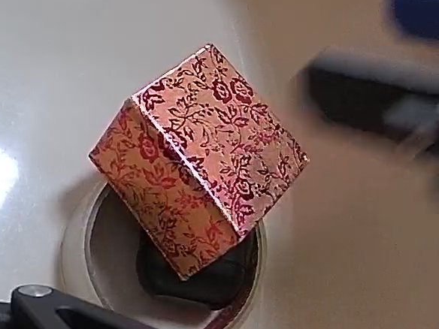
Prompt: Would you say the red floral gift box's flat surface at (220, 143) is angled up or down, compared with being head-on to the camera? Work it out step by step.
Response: Normal (right, down, forward): (0.54, -0.40, -0.74)
Result: Up.

